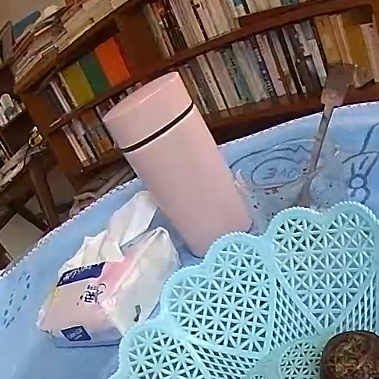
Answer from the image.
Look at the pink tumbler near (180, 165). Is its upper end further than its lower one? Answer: Nope
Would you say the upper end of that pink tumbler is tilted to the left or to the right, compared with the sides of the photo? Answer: Left
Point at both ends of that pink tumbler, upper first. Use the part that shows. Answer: (135, 90) and (228, 242)
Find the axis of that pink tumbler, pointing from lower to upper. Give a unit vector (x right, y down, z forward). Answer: x=-0.51, y=-0.76, z=-0.40
